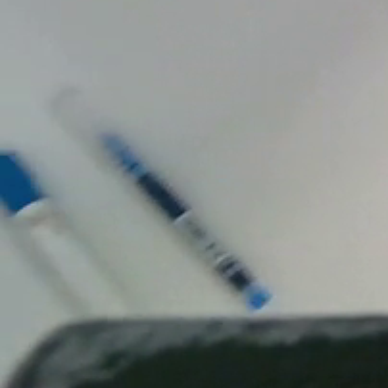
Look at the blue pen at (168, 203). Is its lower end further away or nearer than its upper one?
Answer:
nearer
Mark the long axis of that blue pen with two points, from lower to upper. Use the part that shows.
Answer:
(265, 304) and (62, 94)
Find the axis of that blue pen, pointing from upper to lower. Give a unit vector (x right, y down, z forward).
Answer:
(0.60, 0.70, -0.39)
